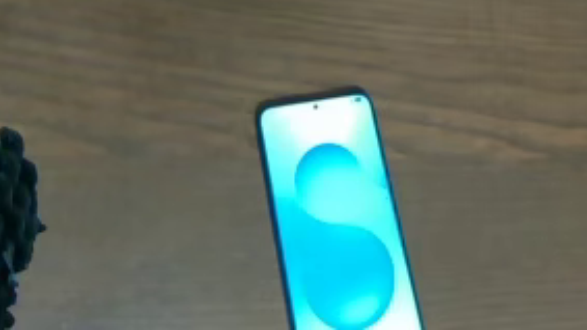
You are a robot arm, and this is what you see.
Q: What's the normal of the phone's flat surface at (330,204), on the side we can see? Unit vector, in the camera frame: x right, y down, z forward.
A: [0.25, -0.13, -0.96]
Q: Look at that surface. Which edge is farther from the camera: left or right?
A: Right
